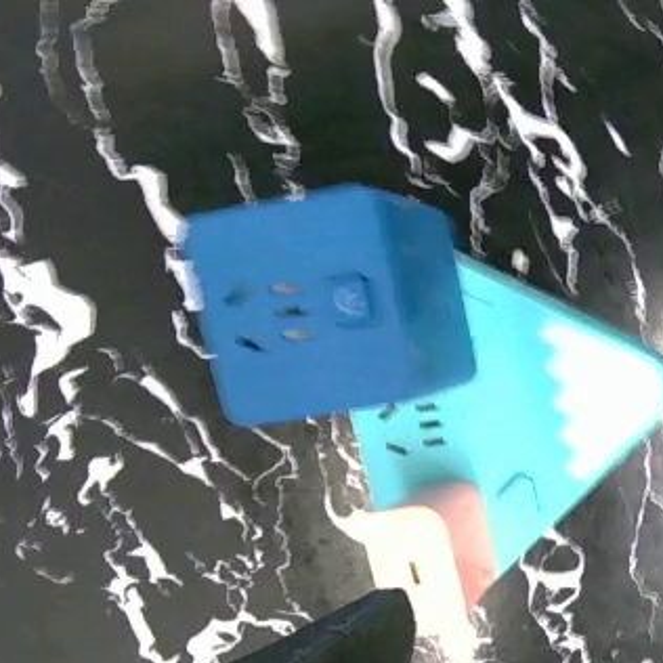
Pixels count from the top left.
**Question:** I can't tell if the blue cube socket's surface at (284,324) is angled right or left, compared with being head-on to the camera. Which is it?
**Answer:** left

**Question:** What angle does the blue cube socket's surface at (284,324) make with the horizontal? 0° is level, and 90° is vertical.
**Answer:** 12°

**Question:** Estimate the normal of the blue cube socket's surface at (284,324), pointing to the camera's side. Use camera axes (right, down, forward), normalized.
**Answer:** [-0.43, 0.06, -0.90]

